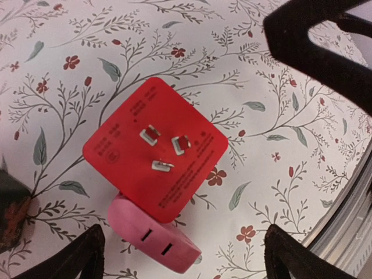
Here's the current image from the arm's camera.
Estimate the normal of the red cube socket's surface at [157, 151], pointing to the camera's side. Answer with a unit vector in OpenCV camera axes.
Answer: x=0.28, y=-0.15, z=-0.95
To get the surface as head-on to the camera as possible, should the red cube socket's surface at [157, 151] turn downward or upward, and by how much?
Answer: Turn it downward by 5°.
